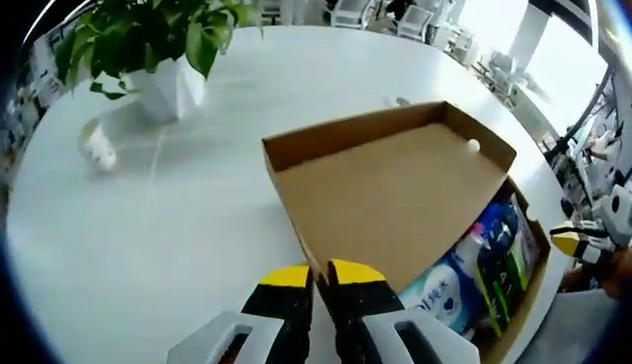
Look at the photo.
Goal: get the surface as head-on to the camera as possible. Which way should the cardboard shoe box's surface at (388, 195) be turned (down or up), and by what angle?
Turn it 39° down.
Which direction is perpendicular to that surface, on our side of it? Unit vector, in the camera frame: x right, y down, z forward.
[0.01, -0.66, -0.75]
